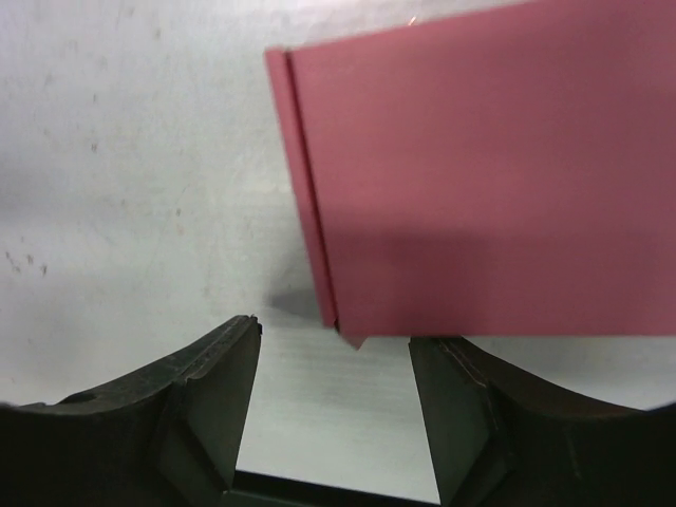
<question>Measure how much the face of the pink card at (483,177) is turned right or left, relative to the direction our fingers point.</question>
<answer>17° left.</answer>
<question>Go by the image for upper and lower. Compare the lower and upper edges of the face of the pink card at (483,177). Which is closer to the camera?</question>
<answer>Upper.</answer>
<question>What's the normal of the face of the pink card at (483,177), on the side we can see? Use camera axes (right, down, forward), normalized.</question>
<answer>x=-0.25, y=0.40, z=-0.88</answer>
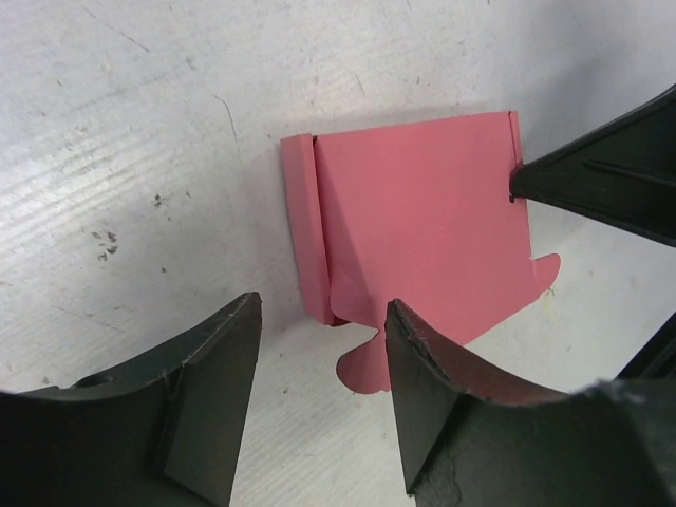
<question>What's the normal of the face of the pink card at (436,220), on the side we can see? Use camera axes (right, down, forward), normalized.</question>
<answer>x=0.52, y=-0.02, z=-0.86</answer>
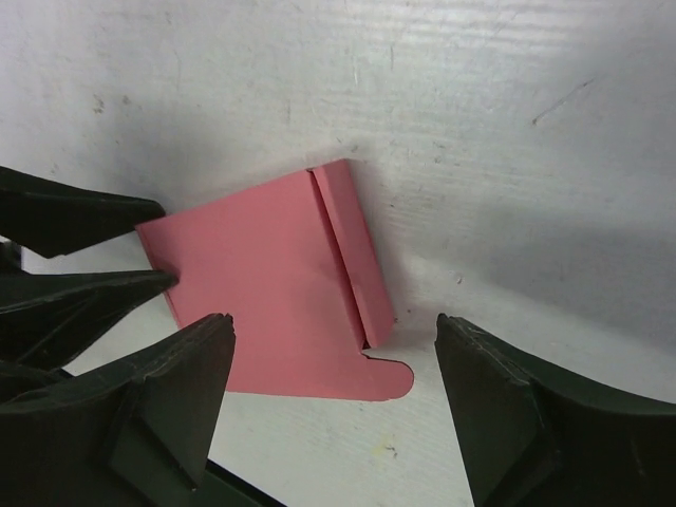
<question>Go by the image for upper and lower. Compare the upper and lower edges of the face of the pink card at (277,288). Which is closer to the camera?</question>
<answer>Upper.</answer>
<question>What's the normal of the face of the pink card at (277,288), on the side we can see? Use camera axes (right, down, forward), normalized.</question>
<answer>x=-0.48, y=0.34, z=-0.81</answer>
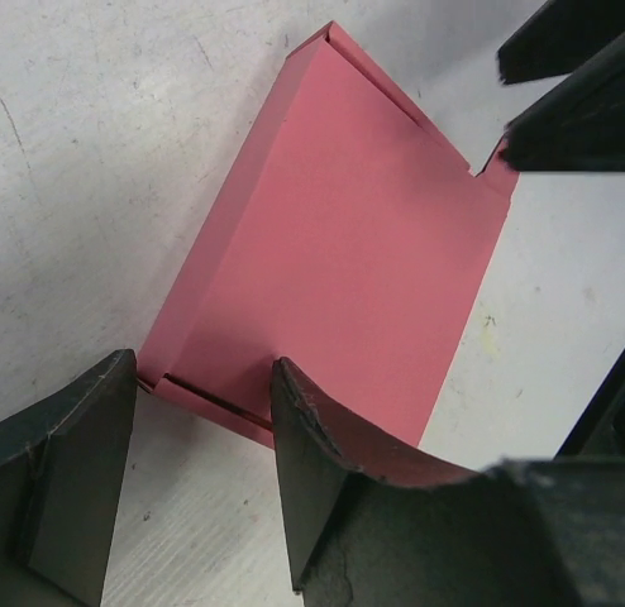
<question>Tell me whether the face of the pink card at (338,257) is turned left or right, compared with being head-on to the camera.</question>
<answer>Right.</answer>
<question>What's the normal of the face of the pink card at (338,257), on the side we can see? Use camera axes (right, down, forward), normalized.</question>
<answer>x=0.59, y=0.04, z=-0.80</answer>
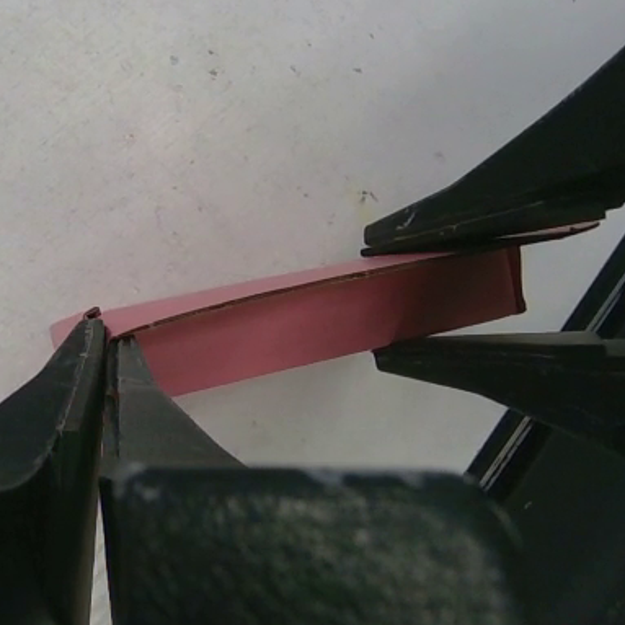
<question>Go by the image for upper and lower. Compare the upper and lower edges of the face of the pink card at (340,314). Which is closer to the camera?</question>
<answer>Upper.</answer>
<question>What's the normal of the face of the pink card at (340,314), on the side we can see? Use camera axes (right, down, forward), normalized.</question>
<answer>x=0.51, y=0.19, z=-0.84</answer>
